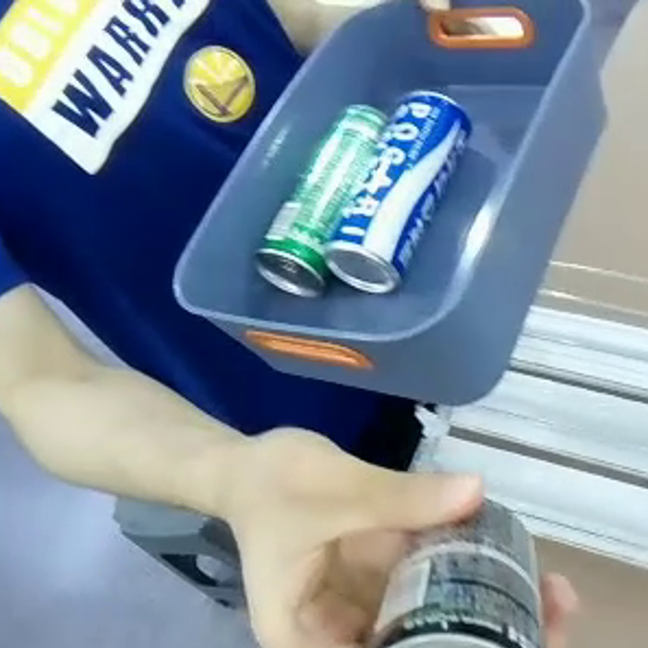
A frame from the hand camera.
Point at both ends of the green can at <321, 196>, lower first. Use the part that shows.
<276, 287> and <369, 107>

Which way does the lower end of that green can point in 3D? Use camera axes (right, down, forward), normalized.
(-0.39, 0.87, -0.30)

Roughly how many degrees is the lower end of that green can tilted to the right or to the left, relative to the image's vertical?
27 degrees left

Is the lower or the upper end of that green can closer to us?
lower

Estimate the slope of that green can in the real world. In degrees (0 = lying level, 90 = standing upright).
4 degrees

